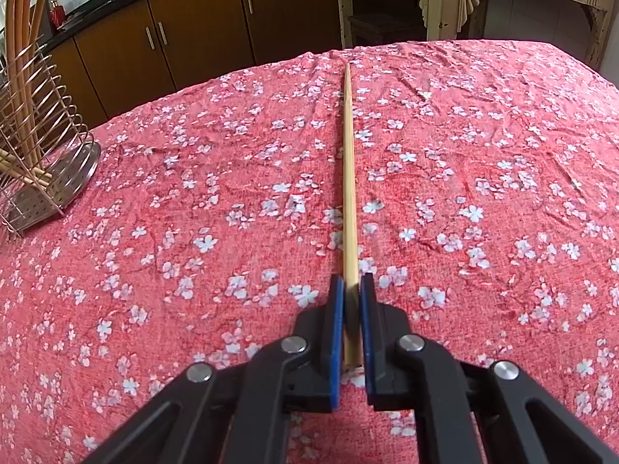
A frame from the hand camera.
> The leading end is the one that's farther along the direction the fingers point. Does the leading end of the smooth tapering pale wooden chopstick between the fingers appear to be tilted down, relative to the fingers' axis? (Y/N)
N
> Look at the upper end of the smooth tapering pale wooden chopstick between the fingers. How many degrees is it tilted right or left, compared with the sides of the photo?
1 degree left.
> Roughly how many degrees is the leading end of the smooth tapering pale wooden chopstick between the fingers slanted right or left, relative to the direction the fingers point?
1 degree left.
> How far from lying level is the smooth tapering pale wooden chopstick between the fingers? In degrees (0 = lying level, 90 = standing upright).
1 degree.
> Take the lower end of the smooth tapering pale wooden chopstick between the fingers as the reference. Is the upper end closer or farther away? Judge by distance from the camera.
Farther away.
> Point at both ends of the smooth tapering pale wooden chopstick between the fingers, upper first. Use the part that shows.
(347, 62) and (353, 367)
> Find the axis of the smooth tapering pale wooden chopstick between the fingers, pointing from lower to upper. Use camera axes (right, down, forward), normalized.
x=0.07, y=-0.80, z=0.60
